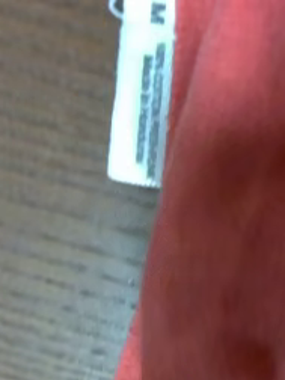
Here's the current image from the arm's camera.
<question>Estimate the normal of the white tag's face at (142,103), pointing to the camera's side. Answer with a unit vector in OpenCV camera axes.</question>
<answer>[-0.43, 0.16, -0.89]</answer>
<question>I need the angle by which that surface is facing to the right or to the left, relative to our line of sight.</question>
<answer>to the left by 25°</answer>
